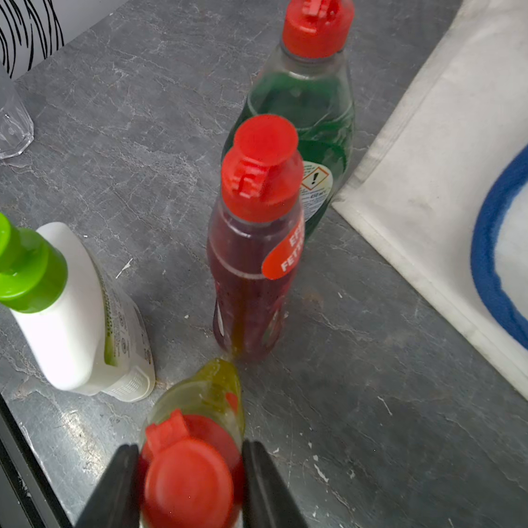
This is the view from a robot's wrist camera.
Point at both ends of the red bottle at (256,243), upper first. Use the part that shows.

(268,114) and (244,360)

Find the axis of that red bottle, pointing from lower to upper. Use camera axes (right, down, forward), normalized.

(0.09, -0.70, -0.71)

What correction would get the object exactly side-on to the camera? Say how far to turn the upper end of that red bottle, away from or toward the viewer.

Turn it away from the viewer by 48°

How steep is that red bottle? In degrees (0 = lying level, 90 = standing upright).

70°

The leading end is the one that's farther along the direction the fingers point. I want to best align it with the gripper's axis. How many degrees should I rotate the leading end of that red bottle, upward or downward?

Turn it upward by 68°

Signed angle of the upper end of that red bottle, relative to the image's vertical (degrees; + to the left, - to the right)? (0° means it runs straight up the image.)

-5

